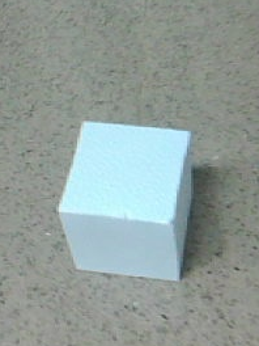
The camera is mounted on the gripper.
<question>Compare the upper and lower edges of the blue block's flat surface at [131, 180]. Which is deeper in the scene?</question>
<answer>the upper edge</answer>
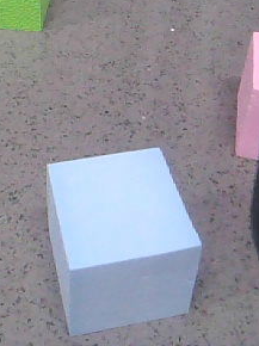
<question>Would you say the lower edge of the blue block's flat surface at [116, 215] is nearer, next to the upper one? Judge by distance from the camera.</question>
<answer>yes</answer>
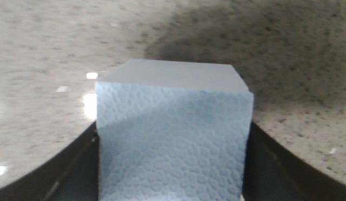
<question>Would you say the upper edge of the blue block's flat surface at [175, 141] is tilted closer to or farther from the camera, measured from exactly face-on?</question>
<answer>closer to the camera</answer>
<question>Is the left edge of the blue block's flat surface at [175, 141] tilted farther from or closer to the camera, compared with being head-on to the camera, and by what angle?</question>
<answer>6° farther from the camera</answer>
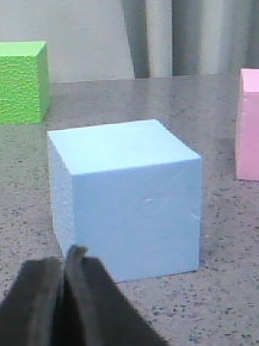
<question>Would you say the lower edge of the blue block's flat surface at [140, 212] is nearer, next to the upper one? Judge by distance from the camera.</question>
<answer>no</answer>
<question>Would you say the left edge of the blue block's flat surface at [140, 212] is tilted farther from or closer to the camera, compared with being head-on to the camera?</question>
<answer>closer to the camera</answer>
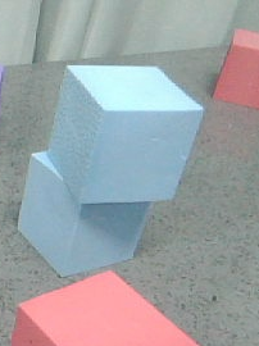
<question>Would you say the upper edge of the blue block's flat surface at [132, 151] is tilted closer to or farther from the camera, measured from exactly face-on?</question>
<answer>closer to the camera</answer>
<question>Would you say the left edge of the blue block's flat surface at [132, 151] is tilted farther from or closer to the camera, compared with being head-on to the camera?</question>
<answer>closer to the camera</answer>
